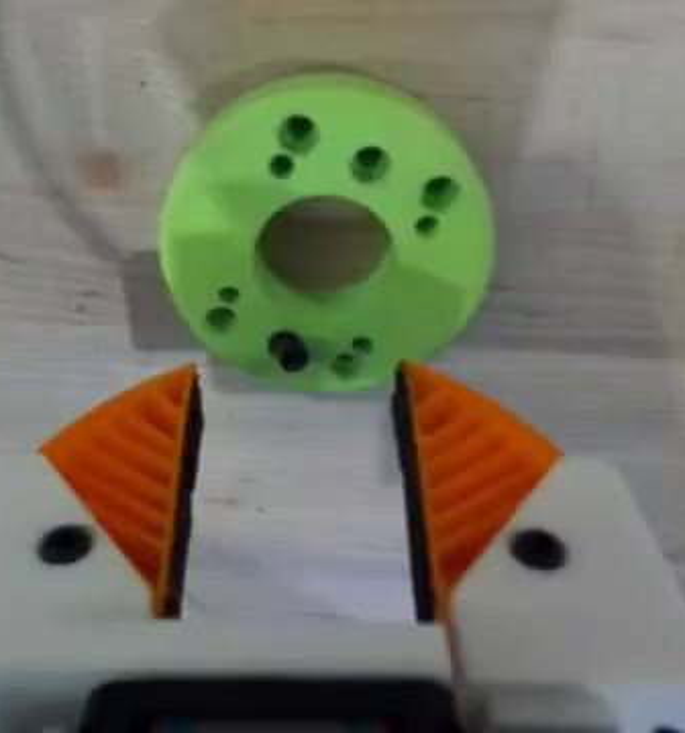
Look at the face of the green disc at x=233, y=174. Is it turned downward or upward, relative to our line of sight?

downward

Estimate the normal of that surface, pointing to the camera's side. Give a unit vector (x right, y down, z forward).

(0.01, 0.56, -0.83)

